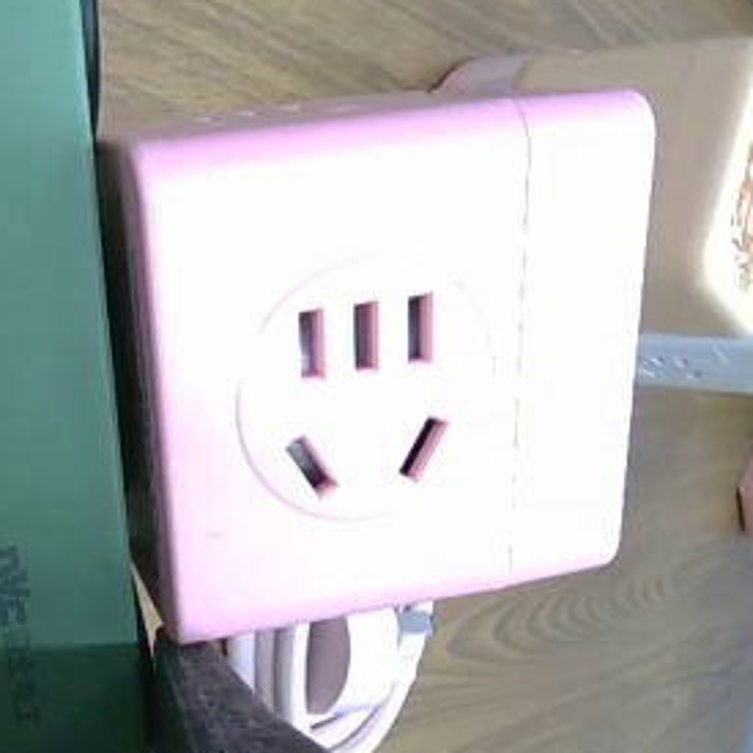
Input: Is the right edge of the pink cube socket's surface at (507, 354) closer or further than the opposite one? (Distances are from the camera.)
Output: Further
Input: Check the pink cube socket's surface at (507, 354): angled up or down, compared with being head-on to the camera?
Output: Down
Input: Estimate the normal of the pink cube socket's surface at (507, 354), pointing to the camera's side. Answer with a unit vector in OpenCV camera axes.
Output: [0.40, 0.20, -0.89]
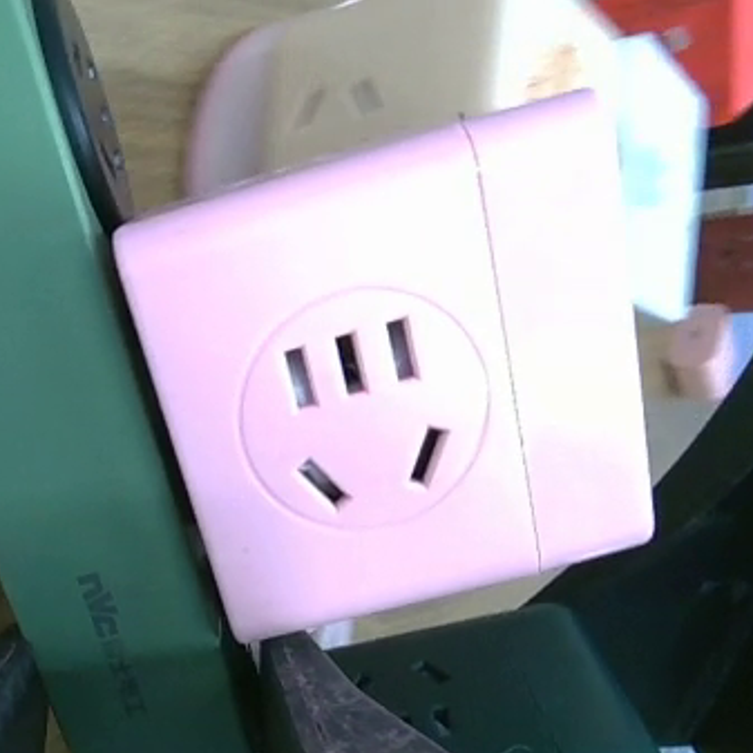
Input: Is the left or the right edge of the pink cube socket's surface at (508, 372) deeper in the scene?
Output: The right edge
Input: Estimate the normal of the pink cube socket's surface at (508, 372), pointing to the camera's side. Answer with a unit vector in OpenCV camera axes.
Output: [0.19, 0.21, -0.96]
